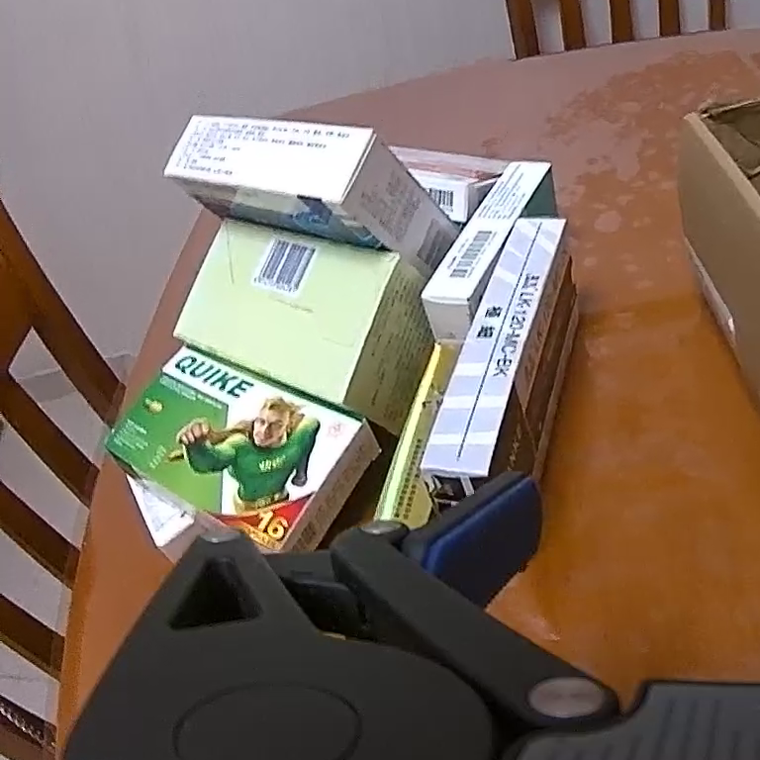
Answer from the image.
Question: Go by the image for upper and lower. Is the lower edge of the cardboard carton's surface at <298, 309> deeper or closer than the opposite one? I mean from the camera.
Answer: closer

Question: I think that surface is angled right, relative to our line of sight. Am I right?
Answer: no

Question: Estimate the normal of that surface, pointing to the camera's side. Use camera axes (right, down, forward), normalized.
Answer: [-0.54, -0.30, -0.79]

